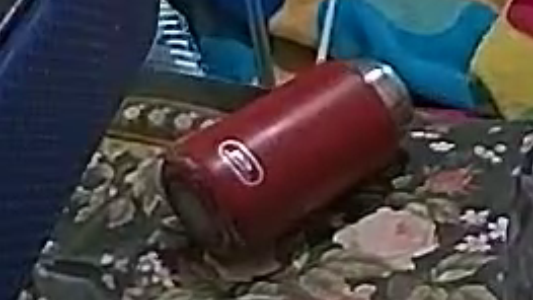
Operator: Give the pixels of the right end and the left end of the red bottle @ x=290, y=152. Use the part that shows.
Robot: x=403, y=82 and x=177, y=220
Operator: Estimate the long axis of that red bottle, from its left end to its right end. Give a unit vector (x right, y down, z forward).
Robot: (0.75, -0.48, 0.45)
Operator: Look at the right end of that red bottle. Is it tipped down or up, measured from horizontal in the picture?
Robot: Up
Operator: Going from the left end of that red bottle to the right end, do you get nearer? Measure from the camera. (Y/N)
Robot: N
